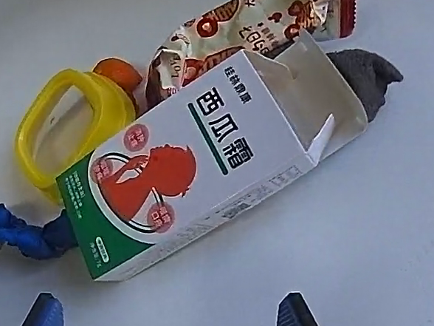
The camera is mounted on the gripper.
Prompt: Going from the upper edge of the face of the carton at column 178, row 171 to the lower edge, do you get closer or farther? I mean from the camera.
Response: Closer

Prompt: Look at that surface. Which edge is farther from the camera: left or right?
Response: Left

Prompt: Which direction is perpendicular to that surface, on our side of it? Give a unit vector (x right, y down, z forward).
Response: x=-0.36, y=-0.21, z=-0.91

